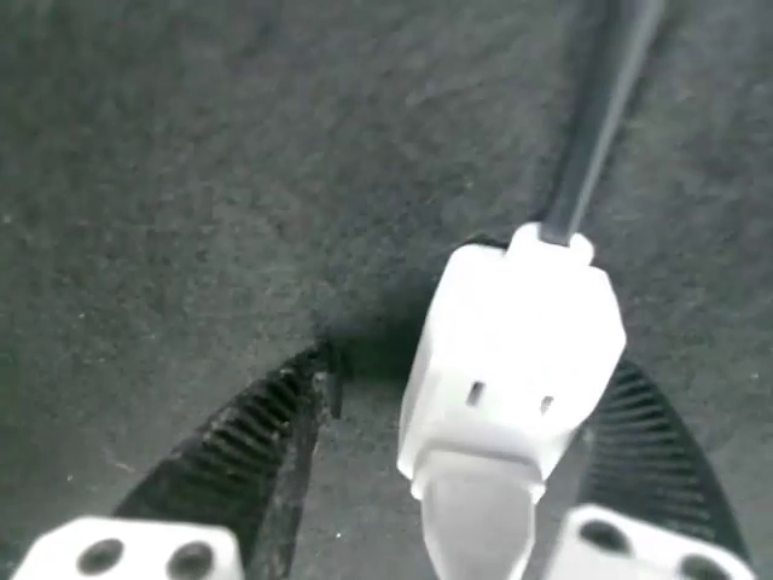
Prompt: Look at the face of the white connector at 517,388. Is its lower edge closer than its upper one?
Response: No

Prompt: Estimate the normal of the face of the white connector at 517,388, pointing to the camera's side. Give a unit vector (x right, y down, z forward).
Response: [-0.06, 0.43, -0.90]

